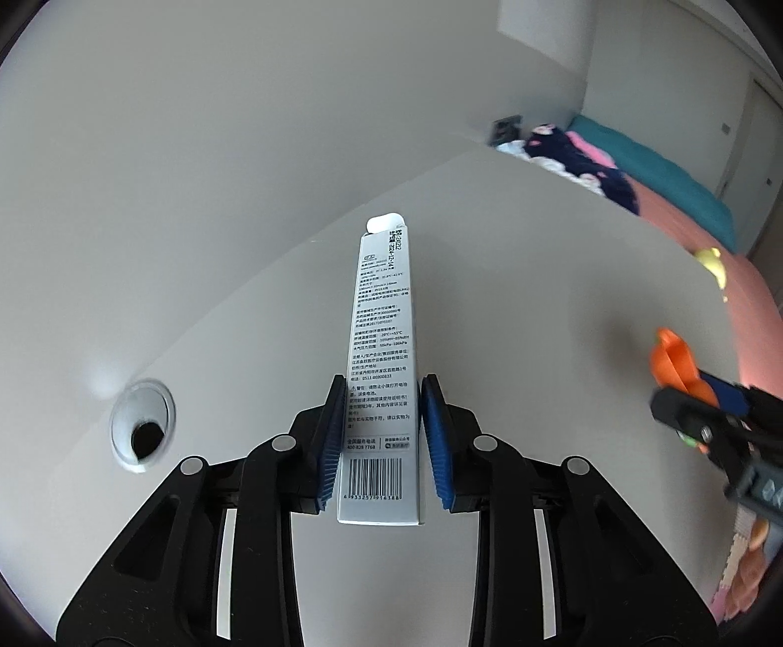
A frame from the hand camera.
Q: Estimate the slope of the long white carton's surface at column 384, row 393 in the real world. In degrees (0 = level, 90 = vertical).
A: 18 degrees
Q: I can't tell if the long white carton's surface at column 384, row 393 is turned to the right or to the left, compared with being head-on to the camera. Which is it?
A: left
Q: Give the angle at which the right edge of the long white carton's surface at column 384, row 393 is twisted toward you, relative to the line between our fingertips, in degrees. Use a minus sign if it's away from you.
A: 17
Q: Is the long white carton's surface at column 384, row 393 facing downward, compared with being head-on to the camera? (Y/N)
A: N
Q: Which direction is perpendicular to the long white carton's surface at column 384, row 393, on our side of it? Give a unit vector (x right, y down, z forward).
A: [-0.26, -0.58, -0.77]
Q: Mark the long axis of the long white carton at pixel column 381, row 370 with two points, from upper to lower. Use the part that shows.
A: column 385, row 213 and column 378, row 525
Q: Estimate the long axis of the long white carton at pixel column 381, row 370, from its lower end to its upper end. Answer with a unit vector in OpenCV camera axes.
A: [0.00, -0.80, 0.60]
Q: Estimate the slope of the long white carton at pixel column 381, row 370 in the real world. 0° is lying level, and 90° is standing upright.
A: 1 degree
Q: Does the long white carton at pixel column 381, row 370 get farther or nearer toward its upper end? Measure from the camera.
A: farther
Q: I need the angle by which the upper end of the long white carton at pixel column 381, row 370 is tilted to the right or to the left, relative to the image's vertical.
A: right by 1 degree
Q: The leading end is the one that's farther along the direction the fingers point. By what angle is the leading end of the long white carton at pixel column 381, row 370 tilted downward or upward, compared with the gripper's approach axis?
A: up by 37 degrees
